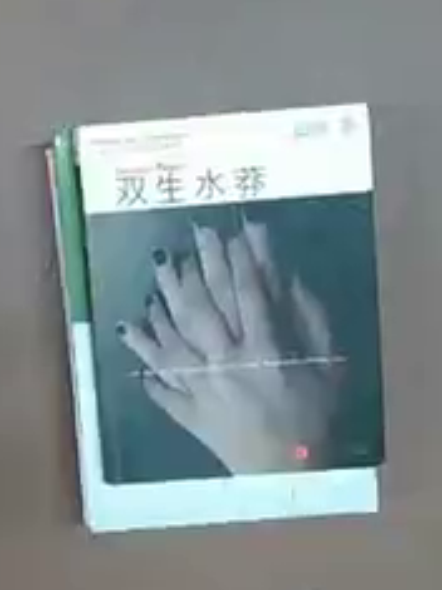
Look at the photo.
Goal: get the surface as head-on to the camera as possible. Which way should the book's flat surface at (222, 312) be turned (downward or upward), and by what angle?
Turn it up by 9°.
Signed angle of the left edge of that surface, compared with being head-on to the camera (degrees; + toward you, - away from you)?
7
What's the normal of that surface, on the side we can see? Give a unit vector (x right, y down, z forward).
[0.12, 0.14, -0.98]
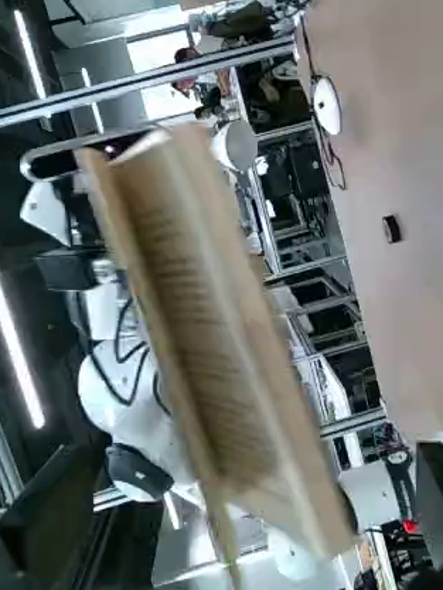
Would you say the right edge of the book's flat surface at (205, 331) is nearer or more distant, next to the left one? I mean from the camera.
Nearer.
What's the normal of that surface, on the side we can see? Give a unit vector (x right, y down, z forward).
[-0.75, 0.25, -0.61]
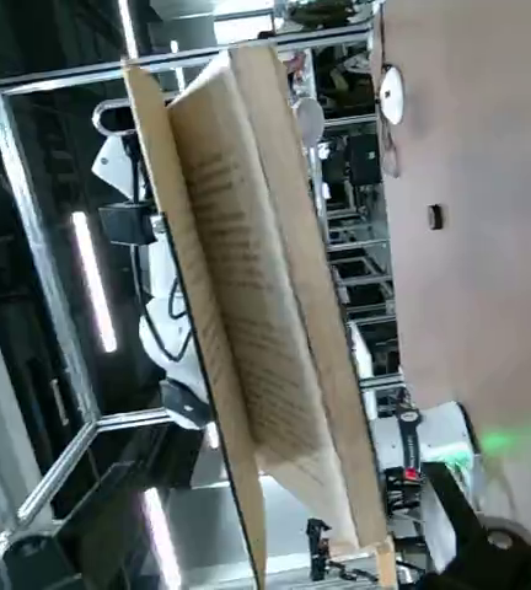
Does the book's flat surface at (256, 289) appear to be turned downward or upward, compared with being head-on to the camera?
Down.
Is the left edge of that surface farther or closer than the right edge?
Farther.
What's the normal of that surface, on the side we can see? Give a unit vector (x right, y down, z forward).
[-0.82, 0.29, -0.50]
